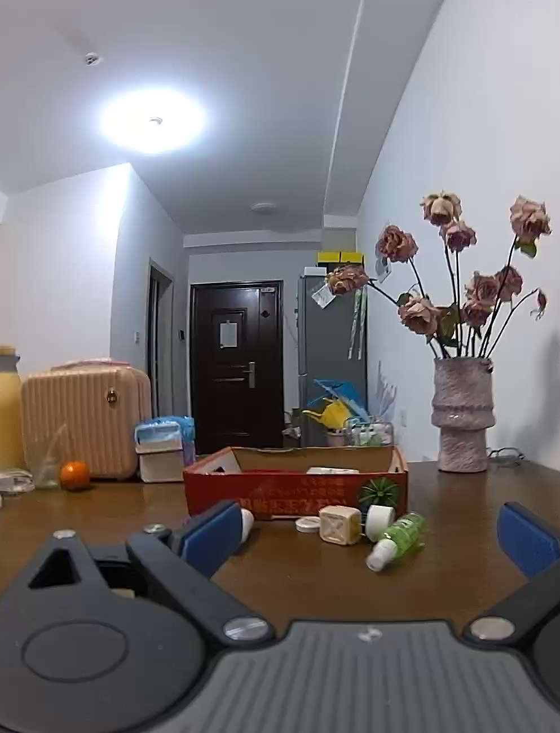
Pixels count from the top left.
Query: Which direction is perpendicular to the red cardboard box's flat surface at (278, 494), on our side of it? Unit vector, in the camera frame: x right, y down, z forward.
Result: (-0.21, 0.01, -0.98)
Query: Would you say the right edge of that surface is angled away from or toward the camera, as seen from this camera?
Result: toward
